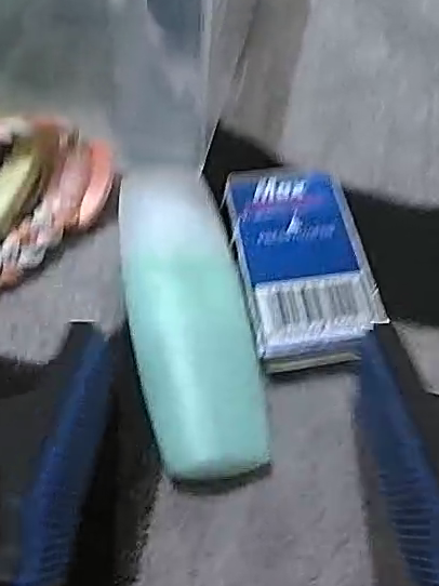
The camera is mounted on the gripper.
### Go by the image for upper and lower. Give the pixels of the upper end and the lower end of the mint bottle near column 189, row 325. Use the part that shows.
column 162, row 165 and column 218, row 484

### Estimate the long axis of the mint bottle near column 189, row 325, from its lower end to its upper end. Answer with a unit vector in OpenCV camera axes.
(-0.18, -0.86, 0.48)

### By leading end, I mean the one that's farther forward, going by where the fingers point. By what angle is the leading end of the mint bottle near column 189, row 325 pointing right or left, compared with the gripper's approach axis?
Left by 13 degrees.

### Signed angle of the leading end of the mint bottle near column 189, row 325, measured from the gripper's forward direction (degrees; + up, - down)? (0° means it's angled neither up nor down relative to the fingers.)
36

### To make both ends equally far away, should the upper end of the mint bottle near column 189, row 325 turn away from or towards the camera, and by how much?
Turn it towards the camera by 28 degrees.

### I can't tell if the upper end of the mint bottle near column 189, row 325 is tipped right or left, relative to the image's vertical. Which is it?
Left.

